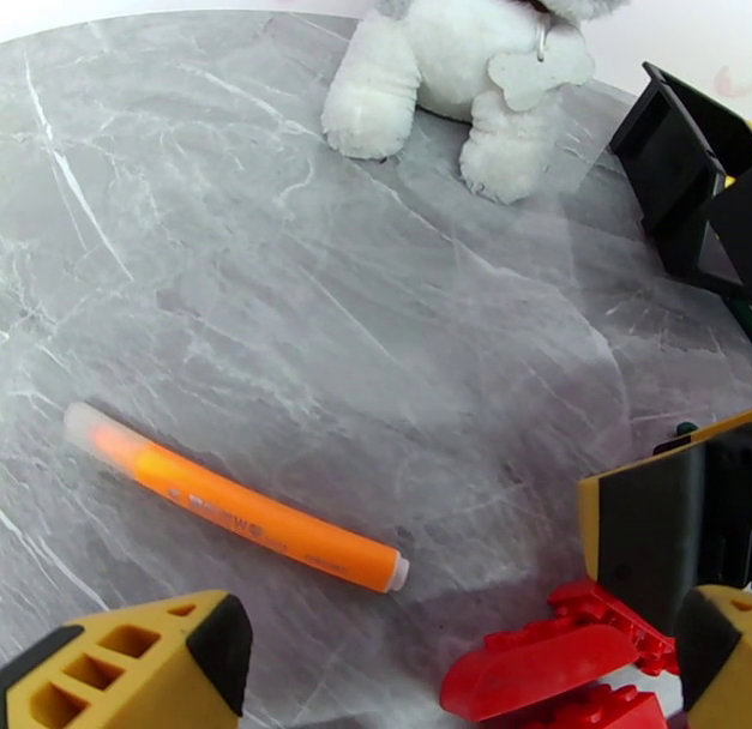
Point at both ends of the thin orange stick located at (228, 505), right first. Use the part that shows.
(406, 579) and (66, 412)
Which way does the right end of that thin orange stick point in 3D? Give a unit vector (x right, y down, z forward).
[0.92, 0.39, -0.03]
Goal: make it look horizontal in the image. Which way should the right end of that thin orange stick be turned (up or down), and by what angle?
turn it up by 26 degrees
